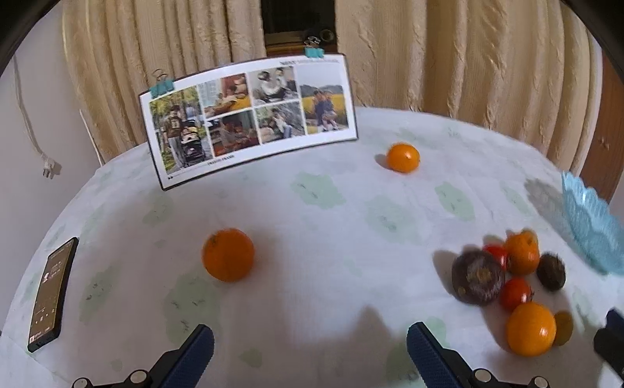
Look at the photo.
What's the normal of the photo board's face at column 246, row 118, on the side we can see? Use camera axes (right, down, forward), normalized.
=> [0.35, 0.23, -0.91]
